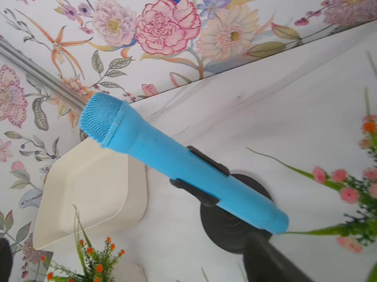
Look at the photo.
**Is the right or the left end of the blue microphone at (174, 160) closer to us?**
The left end

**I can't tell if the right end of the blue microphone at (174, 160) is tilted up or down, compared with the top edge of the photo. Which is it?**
Down

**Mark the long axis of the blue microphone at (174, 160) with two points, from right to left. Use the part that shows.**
(287, 227) and (85, 106)

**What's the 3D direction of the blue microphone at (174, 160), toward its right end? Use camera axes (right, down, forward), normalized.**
(0.80, 0.47, 0.37)

